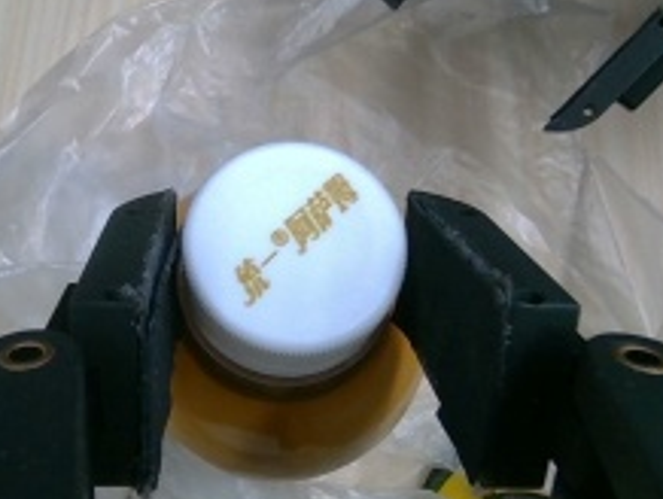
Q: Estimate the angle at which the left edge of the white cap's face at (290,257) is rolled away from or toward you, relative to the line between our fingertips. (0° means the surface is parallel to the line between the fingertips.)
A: 1 deg toward
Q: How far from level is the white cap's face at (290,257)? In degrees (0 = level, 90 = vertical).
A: 2 deg
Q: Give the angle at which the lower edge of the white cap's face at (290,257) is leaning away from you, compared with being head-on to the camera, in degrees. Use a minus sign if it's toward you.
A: -15
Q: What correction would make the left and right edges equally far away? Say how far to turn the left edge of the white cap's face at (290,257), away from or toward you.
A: turn it 6 deg away from me
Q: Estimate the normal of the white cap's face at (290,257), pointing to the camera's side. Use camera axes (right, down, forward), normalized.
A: (0.15, -0.27, -0.95)
